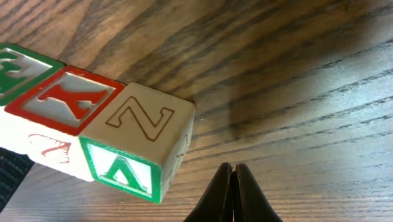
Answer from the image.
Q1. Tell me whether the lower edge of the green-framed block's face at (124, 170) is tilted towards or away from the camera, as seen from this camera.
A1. Away from the camera.

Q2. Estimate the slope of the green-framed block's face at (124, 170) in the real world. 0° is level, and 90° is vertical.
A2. 2°.

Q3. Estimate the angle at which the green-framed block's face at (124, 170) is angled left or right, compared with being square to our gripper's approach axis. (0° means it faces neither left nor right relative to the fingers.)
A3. 14° left.

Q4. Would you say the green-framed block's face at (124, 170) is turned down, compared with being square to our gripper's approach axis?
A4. Yes.

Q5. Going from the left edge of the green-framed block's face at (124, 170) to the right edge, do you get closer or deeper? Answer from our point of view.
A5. Closer.

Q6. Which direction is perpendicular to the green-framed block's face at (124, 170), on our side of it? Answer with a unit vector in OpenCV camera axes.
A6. [-0.36, 0.63, -0.69]

